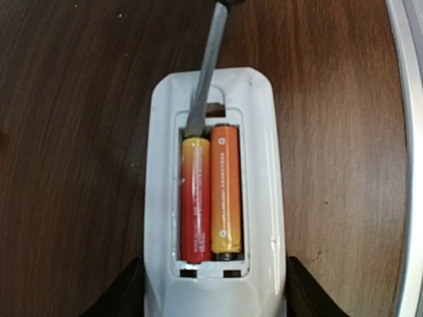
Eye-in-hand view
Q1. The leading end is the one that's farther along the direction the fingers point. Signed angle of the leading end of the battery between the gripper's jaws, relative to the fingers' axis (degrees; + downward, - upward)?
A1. -43

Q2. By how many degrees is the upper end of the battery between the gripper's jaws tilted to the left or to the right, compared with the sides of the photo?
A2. 0°

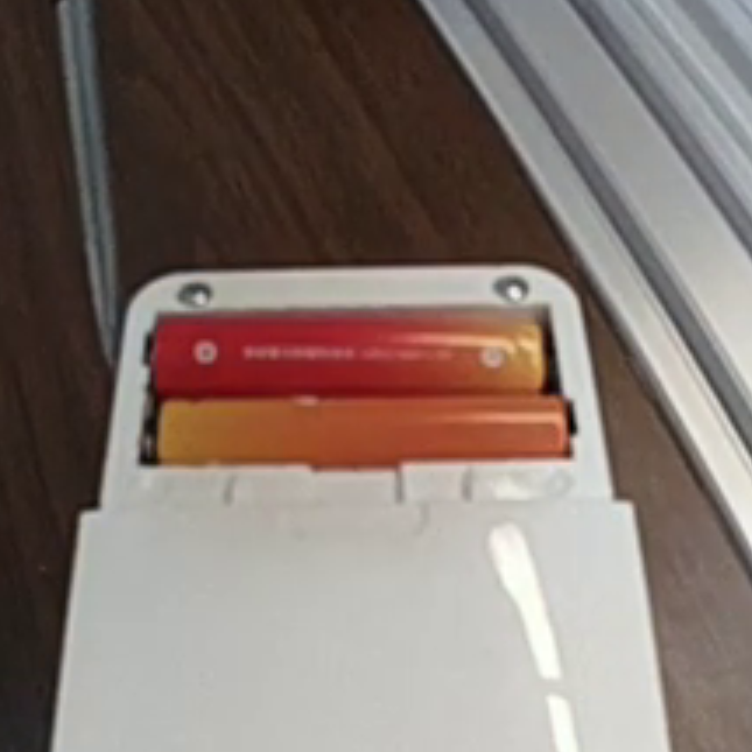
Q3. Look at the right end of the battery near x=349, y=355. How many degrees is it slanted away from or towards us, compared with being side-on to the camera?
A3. 2° away

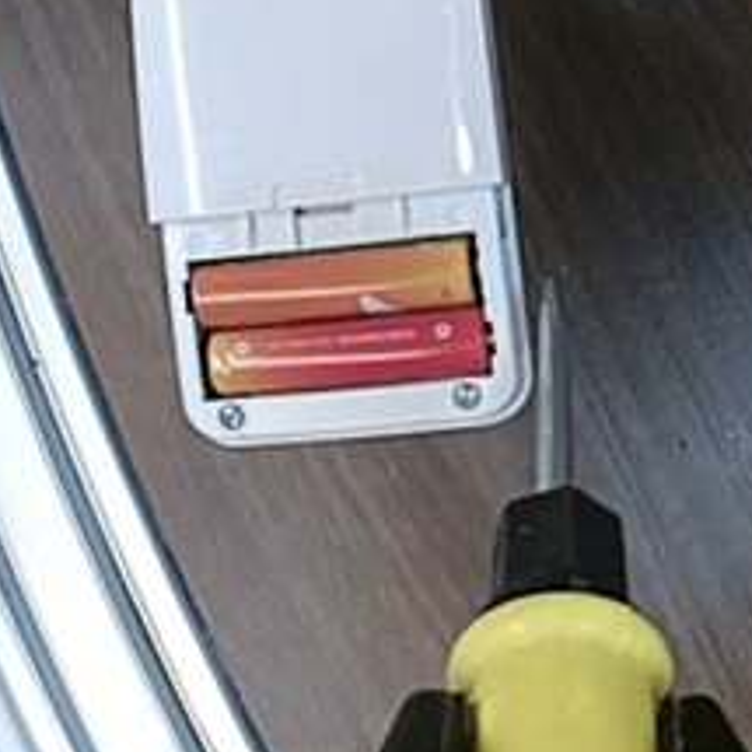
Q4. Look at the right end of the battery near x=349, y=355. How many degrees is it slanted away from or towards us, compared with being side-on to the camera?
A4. 11° towards

